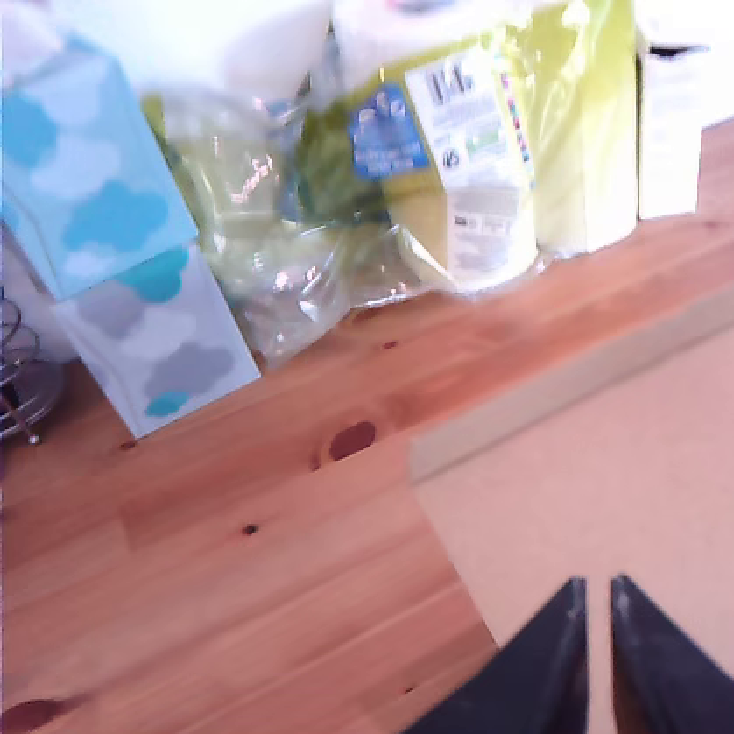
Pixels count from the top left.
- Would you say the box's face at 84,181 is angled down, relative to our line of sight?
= Yes.
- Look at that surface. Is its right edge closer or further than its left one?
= Further.
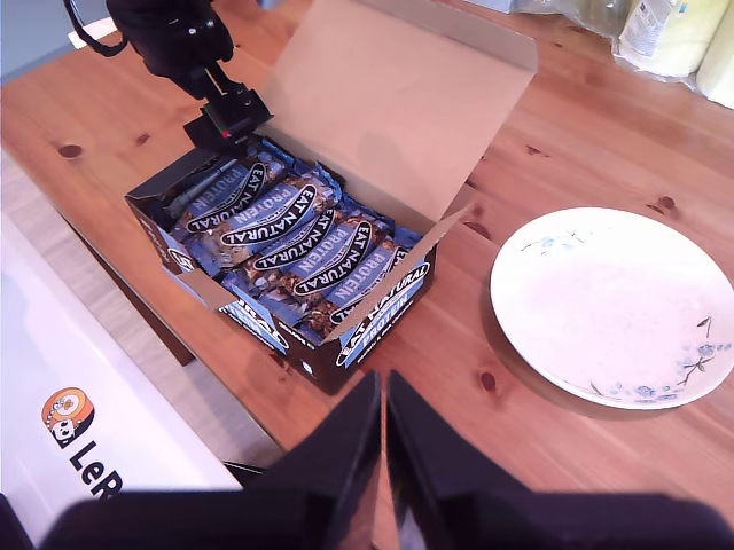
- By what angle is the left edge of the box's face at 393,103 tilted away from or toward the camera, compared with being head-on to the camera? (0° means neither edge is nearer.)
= Away by 24 deg.
